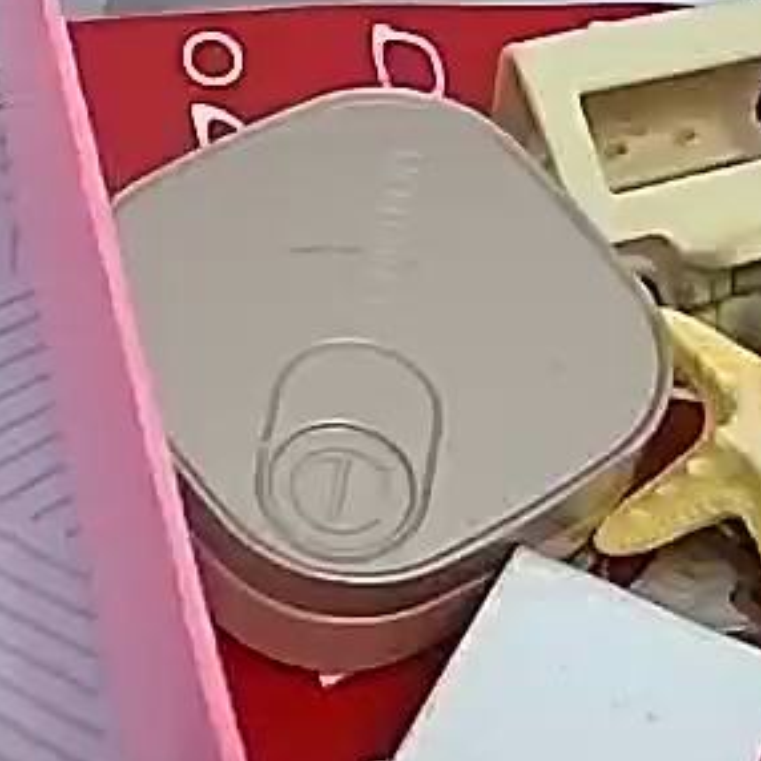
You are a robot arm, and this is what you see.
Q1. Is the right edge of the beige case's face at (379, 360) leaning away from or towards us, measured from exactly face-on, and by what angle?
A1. 8 degrees away from us

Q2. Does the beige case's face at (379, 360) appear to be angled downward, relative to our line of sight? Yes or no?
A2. no

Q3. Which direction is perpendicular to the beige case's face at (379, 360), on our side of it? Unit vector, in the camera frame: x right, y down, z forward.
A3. (0.11, -0.54, -0.83)

